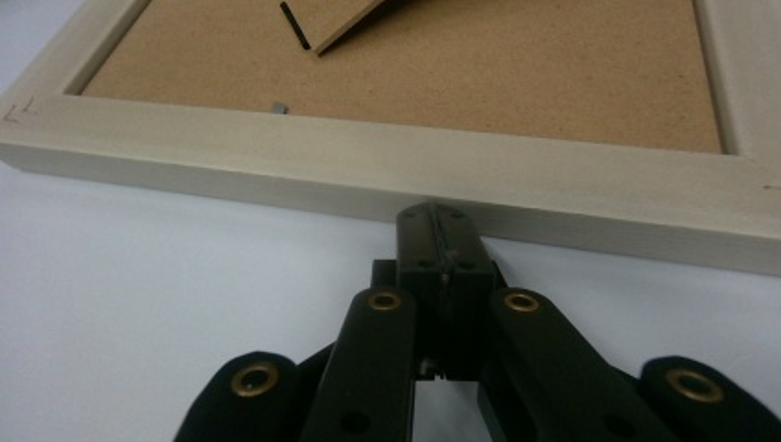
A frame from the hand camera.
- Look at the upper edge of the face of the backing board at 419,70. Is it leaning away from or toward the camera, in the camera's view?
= away
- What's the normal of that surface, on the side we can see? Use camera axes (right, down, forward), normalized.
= (-0.09, -0.46, -0.88)
